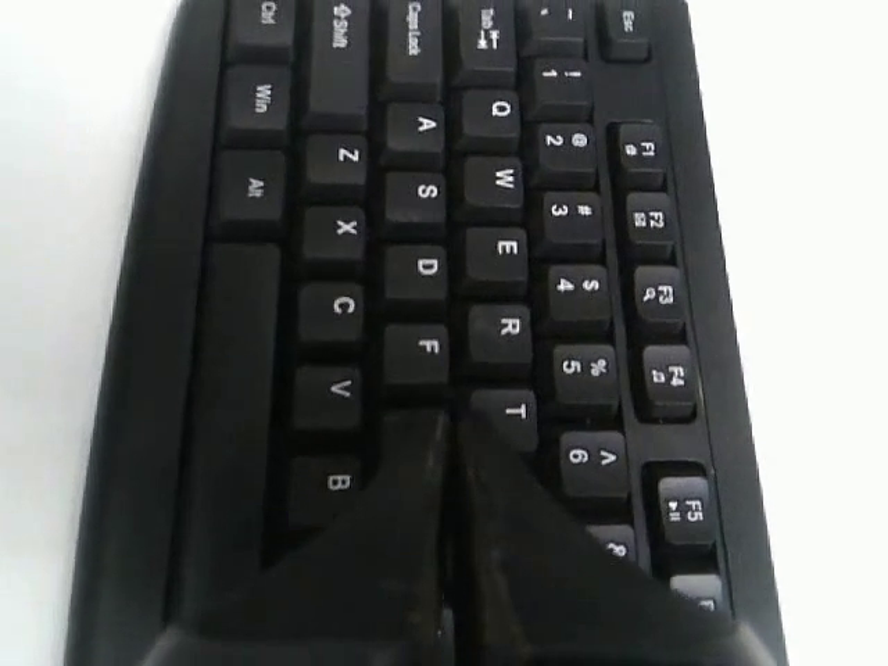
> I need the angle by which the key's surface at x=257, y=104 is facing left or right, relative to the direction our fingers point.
2 degrees left.
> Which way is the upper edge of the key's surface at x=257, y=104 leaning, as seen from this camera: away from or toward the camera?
Away.
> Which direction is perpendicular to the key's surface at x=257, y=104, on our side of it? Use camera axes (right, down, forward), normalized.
[-0.01, -0.29, -0.96]
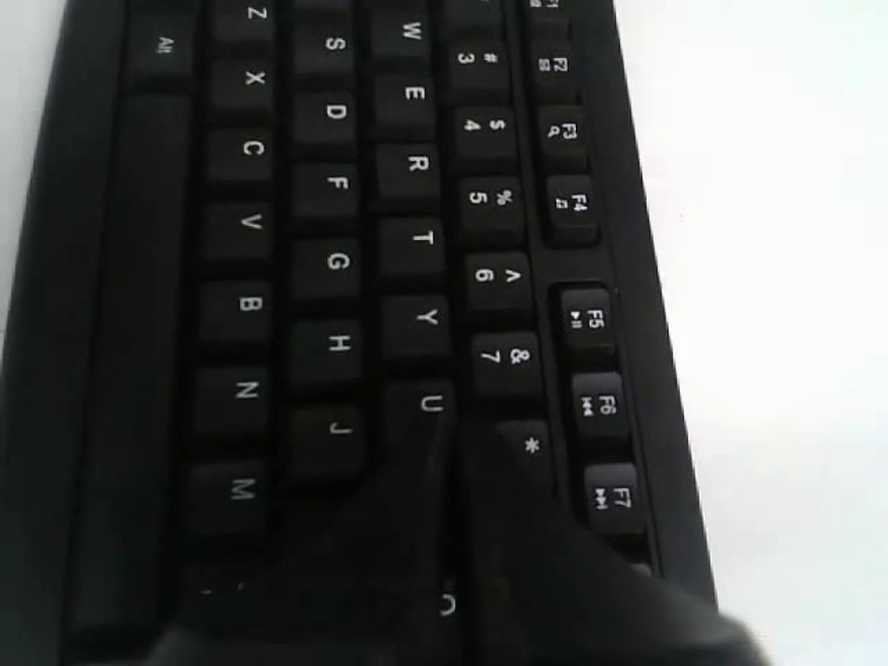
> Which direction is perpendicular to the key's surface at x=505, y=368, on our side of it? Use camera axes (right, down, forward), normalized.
[0.12, -0.28, -0.95]
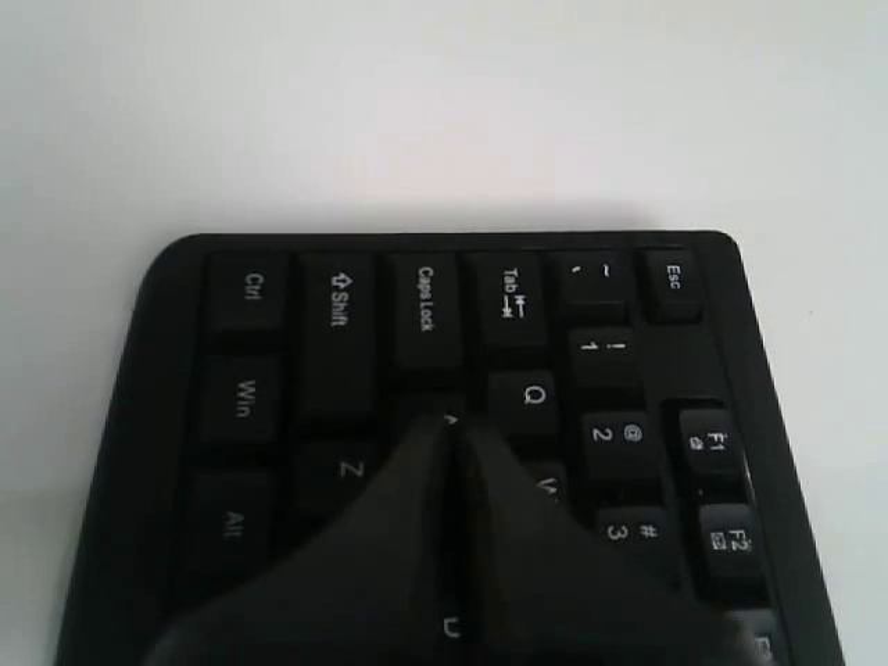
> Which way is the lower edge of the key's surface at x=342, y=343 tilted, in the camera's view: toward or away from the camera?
Toward.
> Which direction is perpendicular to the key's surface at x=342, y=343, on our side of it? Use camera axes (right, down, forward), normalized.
[0.08, -0.40, -0.91]
